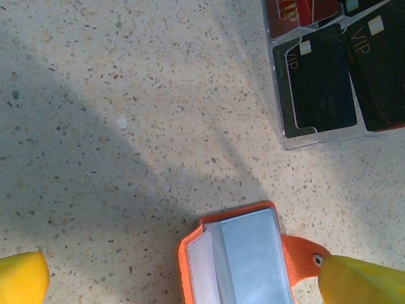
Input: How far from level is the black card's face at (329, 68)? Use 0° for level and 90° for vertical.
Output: 64°
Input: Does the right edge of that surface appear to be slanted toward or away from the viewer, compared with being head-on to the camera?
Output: toward the viewer
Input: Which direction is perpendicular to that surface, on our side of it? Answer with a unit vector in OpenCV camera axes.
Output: [-0.55, -0.04, -0.83]
